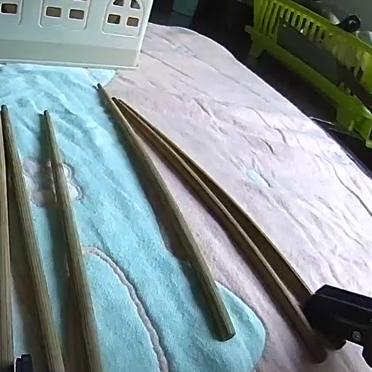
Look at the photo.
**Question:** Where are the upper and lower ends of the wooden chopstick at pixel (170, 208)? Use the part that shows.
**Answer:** (97, 85) and (229, 339)

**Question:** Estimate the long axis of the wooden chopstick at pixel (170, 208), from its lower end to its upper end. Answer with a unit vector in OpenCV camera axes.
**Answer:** x=-0.39, y=-0.64, z=0.66

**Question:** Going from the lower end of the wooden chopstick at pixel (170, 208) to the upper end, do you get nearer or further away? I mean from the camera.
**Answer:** Further away

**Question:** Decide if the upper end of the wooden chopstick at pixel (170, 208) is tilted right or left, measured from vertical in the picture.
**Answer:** Left

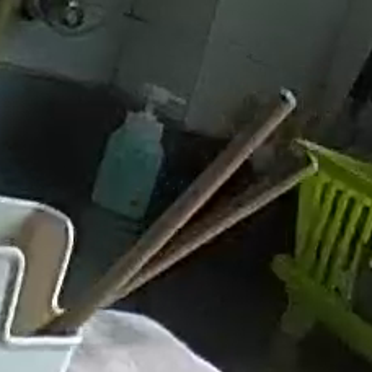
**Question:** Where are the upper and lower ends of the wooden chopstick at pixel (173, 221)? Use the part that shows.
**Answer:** (292, 95) and (51, 346)

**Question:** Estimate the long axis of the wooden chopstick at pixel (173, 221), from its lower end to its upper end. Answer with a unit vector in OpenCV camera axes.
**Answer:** x=0.63, y=-0.65, z=-0.43

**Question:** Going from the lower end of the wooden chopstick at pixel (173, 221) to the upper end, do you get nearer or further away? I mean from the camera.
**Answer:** Nearer

